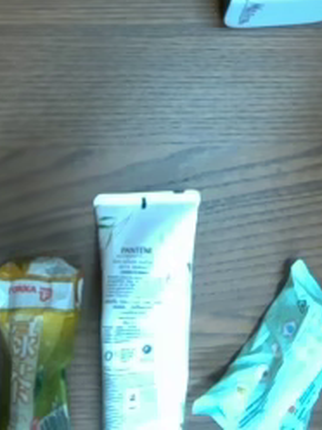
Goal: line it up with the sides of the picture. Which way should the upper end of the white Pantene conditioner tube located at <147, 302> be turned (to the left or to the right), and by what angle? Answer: Turn it to the left by 1 degree
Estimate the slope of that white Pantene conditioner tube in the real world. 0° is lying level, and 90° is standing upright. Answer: 5 degrees
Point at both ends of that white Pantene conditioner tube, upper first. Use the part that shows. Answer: <149, 190> and <144, 429>
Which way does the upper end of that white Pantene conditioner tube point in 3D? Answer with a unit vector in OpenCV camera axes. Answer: [0.02, -1.00, 0.04]
